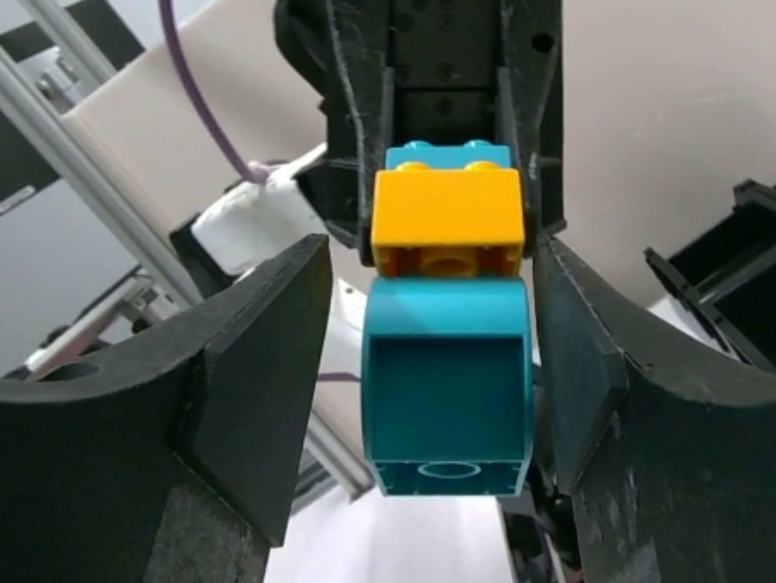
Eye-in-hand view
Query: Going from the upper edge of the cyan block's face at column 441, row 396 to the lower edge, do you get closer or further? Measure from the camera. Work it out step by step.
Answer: Normal (right, down, forward): (-0.10, 0.09, -0.99)
Result: further
